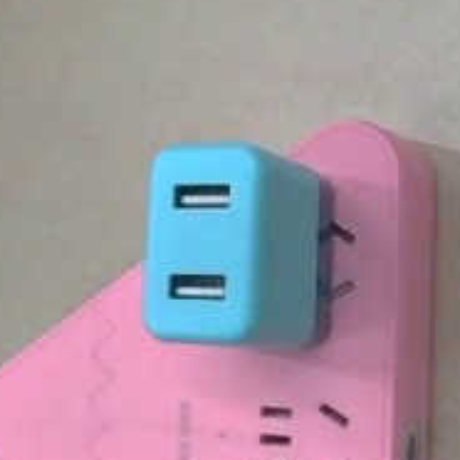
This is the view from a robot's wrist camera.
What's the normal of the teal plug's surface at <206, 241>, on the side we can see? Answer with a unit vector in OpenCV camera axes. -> [-0.42, -0.12, -0.90]
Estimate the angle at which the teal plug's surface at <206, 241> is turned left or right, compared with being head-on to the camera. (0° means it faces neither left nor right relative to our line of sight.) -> Left by 26 deg.
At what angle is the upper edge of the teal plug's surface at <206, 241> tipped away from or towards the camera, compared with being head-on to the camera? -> Away from the camera by 7 deg.
